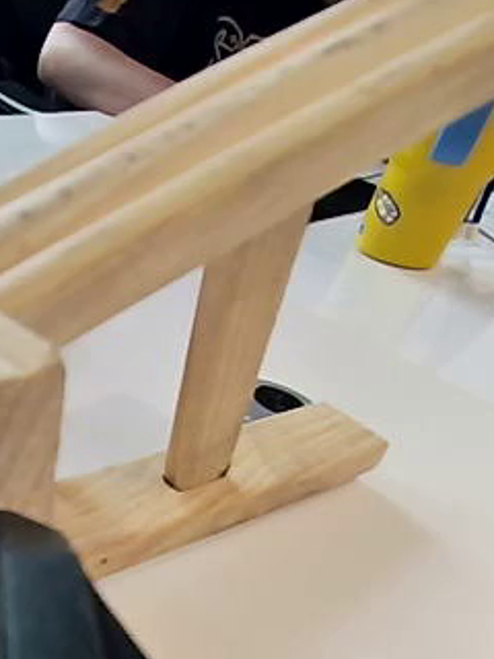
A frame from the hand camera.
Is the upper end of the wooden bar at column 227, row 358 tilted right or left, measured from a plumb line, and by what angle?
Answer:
4° left
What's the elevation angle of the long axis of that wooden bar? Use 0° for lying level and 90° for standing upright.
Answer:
84°
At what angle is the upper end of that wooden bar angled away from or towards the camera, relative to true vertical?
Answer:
4° towards
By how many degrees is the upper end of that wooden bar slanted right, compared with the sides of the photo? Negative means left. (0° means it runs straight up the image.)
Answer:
18
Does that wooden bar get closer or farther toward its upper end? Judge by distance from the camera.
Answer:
Closer
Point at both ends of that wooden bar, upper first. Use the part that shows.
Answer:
column 277, row 207 and column 184, row 490
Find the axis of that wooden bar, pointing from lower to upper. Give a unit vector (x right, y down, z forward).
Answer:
x=0.23, y=-0.86, z=-0.45
